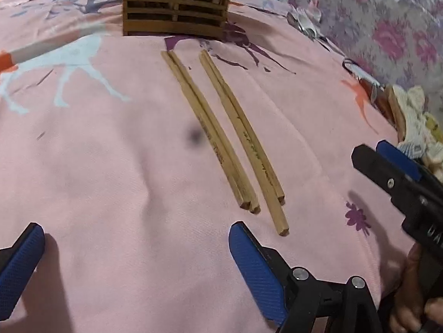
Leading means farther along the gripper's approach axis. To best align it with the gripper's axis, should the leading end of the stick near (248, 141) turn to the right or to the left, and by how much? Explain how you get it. Ends: upper (200, 52); lower (284, 235)
Axis, lower to upper (right, down, forward): (-0.26, -0.79, 0.56)
Fingers: (-0.34, -0.29, 0.89)
Result: Turn it to the right by 3 degrees.
